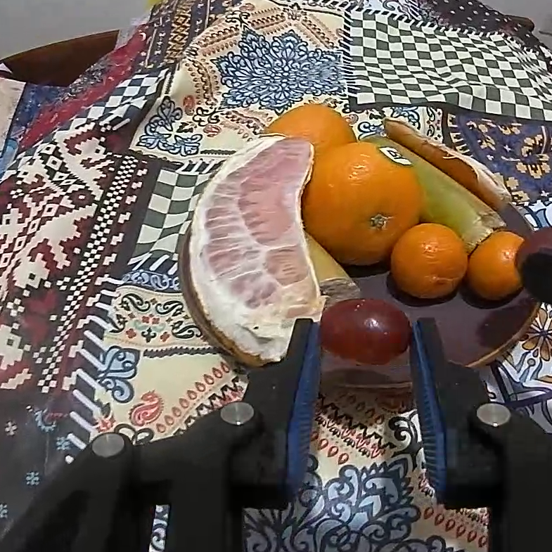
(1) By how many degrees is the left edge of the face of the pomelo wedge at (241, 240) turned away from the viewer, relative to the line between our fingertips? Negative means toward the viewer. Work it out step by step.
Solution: Normal (right, down, forward): [-0.13, -0.52, -0.85]
Line between the fingertips: [0.98, 0.02, -0.20]
Result: -2
